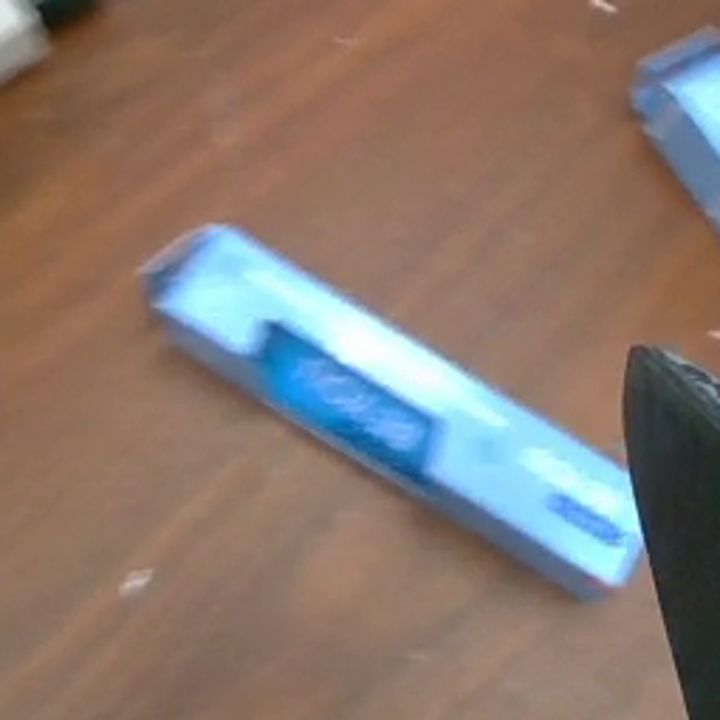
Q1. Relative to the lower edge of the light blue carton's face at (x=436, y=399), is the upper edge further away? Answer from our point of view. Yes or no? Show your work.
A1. Normal (right, down, forward): x=0.07, y=-0.26, z=-0.96
Result: yes

